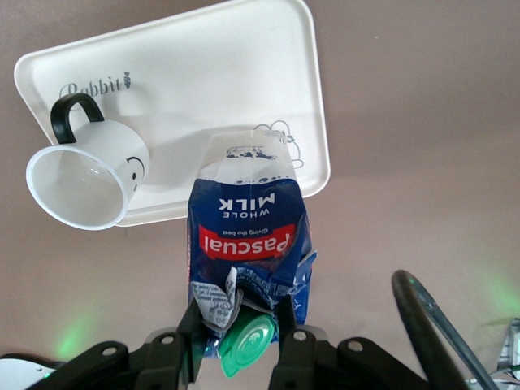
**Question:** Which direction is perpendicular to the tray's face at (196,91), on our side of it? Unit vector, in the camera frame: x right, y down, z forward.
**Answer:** x=-0.05, y=0.55, z=-0.83

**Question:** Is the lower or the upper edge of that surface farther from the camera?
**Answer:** lower

